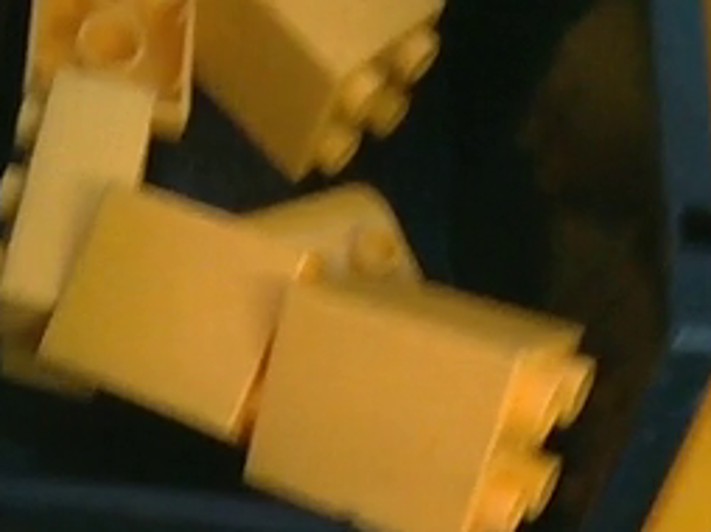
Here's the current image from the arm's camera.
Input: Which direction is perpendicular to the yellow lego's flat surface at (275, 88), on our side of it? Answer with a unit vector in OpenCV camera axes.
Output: [-0.59, 0.49, -0.64]
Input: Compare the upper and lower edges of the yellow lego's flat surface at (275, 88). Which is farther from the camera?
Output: lower
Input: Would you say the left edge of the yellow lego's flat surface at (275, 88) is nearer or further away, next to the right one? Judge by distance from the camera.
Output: further away
